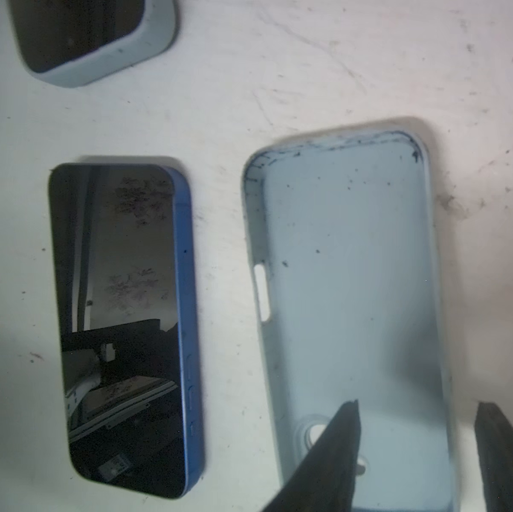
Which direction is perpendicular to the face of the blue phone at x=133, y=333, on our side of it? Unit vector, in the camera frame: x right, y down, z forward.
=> x=-0.63, y=0.13, z=-0.77
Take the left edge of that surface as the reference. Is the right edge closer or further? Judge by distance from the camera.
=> Closer
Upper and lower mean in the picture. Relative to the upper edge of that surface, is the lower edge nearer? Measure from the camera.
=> No
